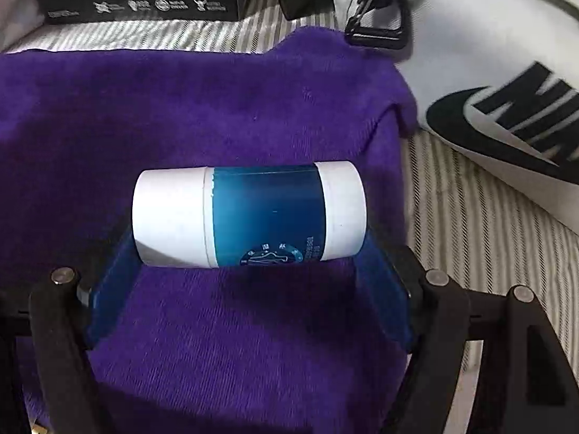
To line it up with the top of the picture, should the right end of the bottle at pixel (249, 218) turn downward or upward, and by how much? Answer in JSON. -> {"turn": "down", "degrees": 3}
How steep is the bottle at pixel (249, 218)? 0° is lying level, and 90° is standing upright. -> 4 degrees.
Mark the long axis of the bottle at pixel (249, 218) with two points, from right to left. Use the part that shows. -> (366, 208) and (132, 221)
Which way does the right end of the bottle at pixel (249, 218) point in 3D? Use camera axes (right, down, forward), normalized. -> x=0.99, y=-0.07, z=0.13
